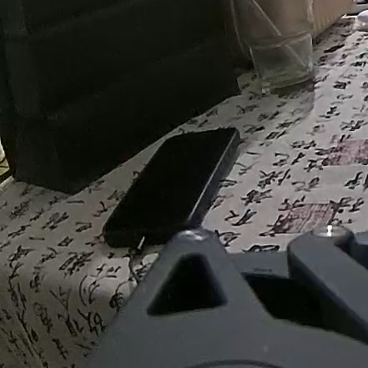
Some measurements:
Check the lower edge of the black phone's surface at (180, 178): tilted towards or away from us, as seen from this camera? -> Towards us.
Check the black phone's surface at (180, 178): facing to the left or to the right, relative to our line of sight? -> To the left.
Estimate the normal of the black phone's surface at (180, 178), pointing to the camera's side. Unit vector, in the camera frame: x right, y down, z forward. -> x=-0.33, y=-0.87, z=-0.37
